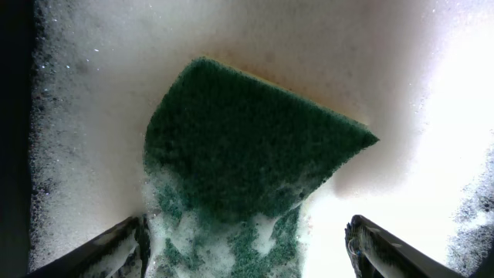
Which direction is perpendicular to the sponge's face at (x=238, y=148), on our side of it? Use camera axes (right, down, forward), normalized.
[0.04, 0.31, -0.95]
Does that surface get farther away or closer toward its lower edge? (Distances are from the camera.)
farther away
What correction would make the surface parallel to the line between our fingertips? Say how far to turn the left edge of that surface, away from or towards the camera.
turn it 3° away from the camera
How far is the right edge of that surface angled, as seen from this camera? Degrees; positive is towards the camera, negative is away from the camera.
0
